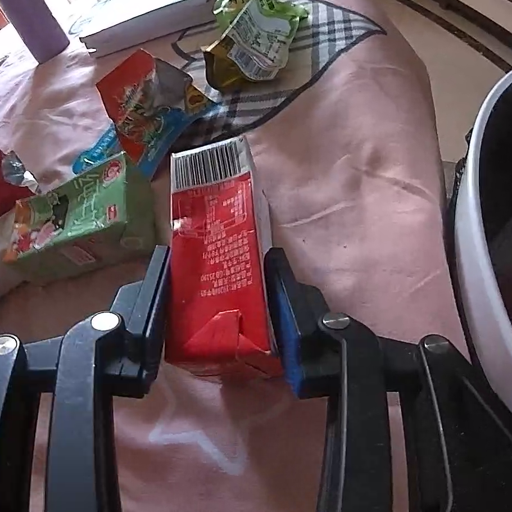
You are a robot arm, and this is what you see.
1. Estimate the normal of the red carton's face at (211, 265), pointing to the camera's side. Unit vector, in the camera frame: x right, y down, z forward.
(-0.20, -0.40, -0.89)
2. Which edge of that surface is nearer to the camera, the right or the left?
The right edge
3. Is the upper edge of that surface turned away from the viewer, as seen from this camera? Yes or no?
Yes
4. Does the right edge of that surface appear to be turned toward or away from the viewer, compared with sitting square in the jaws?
Toward the viewer
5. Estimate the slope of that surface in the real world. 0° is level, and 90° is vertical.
4 degrees
